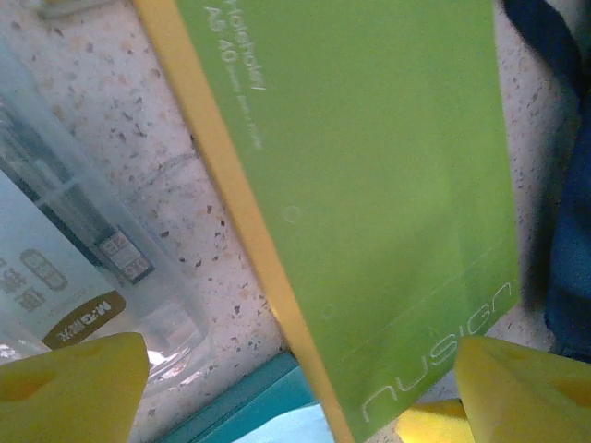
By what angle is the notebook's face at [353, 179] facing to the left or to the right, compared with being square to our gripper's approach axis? Right by 30°
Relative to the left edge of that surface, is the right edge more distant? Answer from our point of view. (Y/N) Y
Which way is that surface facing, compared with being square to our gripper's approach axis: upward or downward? Up
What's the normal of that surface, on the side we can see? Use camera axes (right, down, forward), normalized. x=0.47, y=0.20, z=-0.86
